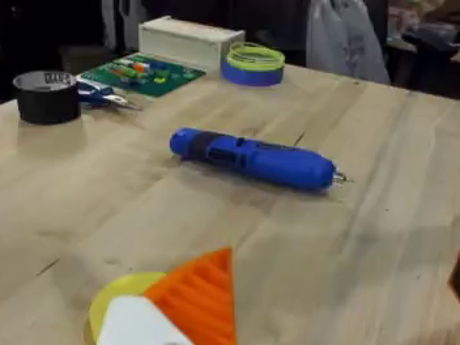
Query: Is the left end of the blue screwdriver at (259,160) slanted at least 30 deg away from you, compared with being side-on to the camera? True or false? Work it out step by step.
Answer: Ends: left (170,139); right (349,180)
Axis, right to left (right, down, forward): [-0.92, -0.22, 0.34]
Result: False
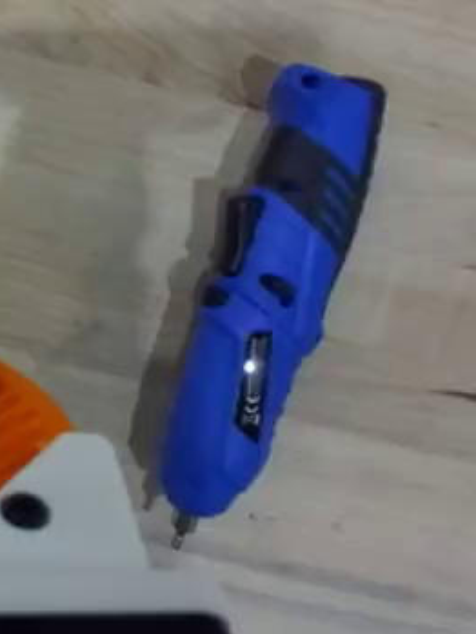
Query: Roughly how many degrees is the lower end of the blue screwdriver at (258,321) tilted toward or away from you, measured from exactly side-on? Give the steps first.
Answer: Ends: lower (175,547); upper (349,70)
Axis, upper to lower (right, down, forward): [-0.30, 0.95, 0.11]
Result: 7 deg away from me
